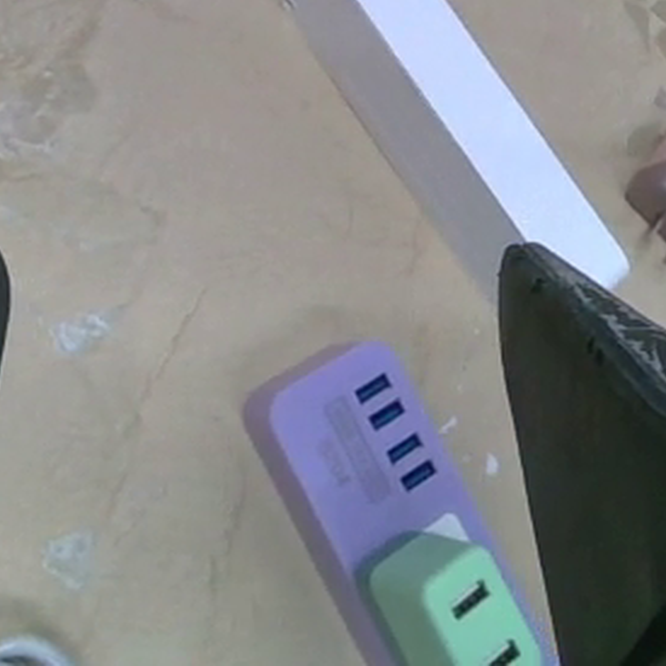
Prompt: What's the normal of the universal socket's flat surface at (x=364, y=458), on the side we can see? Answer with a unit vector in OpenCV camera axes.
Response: [0.29, -0.10, -0.95]

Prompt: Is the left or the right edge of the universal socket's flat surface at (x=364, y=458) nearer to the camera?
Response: left

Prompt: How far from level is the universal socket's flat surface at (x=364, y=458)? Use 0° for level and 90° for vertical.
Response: 4 degrees

